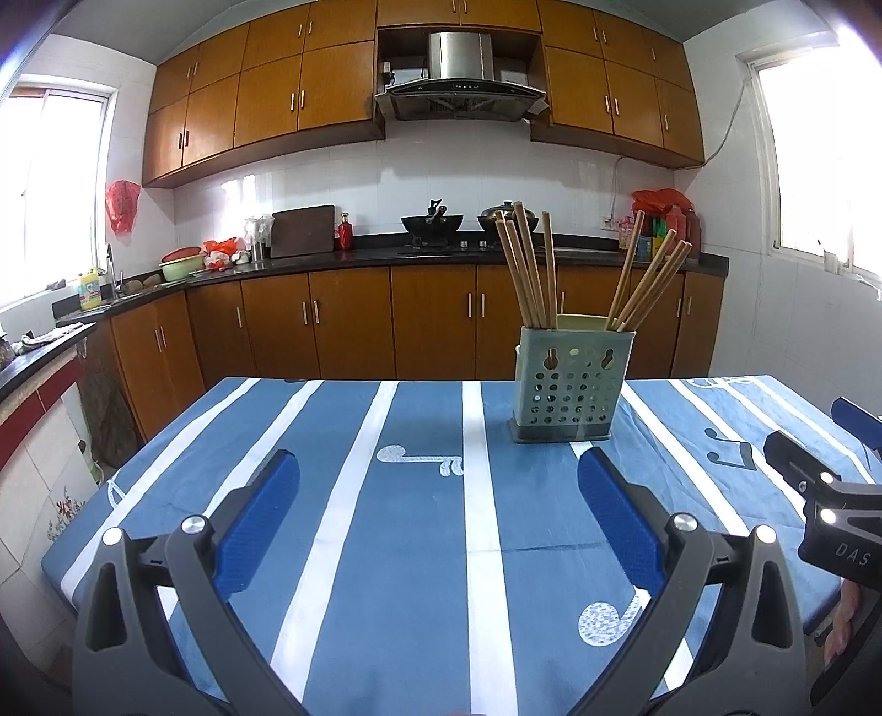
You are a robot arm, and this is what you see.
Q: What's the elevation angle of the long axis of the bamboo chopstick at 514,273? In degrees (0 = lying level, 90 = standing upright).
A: 62°
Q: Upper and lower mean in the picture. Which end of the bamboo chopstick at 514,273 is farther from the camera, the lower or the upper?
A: Lower
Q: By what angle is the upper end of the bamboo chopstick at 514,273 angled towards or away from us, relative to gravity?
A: 24° towards
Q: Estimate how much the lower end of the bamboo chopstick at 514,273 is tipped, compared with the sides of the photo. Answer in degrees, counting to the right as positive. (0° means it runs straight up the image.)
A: 16
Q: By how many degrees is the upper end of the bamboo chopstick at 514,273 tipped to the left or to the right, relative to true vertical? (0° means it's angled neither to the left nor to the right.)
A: 17° left
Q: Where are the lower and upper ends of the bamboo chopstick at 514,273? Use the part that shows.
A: 529,327 and 498,219
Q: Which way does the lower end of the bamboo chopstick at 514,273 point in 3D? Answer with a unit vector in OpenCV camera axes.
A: (0.35, 0.70, 0.63)
